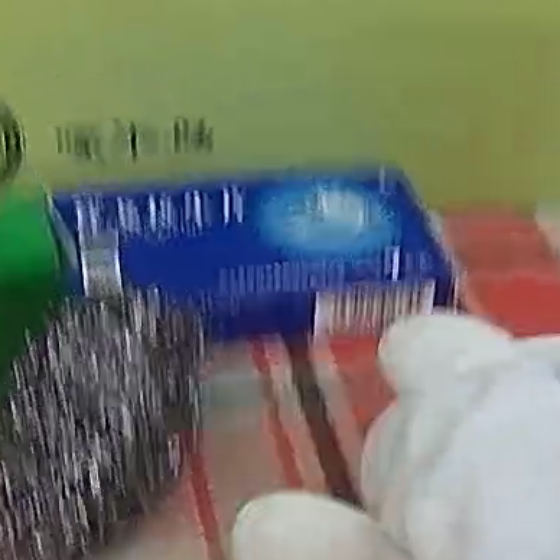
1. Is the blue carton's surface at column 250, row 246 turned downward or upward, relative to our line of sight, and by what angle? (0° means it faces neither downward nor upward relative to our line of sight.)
52 deg upward
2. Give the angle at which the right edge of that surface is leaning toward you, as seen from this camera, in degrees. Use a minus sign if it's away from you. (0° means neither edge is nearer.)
-5
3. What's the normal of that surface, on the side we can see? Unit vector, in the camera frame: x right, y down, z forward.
[0.07, -0.77, -0.64]
